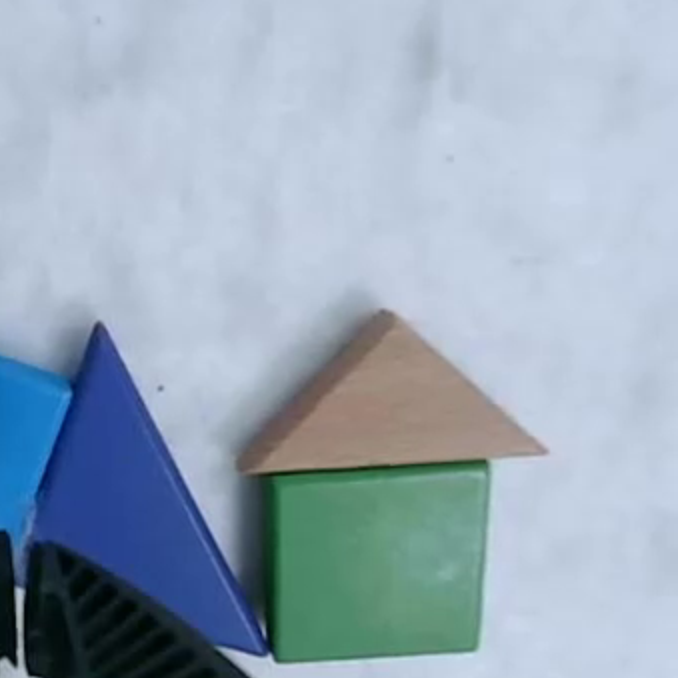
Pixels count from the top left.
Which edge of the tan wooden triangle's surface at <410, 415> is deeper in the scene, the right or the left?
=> the right edge
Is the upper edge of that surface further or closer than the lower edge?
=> closer
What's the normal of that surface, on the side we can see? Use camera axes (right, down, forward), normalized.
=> x=0.25, y=0.18, z=-0.95
